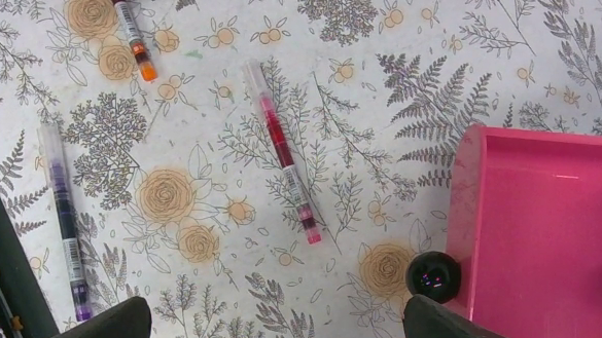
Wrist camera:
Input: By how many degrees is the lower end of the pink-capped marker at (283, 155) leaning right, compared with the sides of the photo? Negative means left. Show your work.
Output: Ends: lower (315, 242); upper (249, 61)
Result: 20
